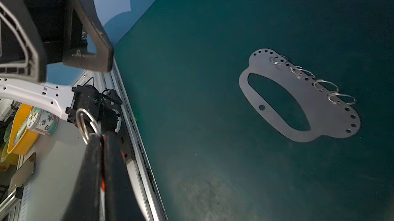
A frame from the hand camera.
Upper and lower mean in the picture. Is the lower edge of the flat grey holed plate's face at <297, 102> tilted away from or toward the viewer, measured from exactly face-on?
toward

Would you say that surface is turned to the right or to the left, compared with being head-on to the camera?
left

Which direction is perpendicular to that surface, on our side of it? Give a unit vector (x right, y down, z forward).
(-0.50, -0.31, -0.81)

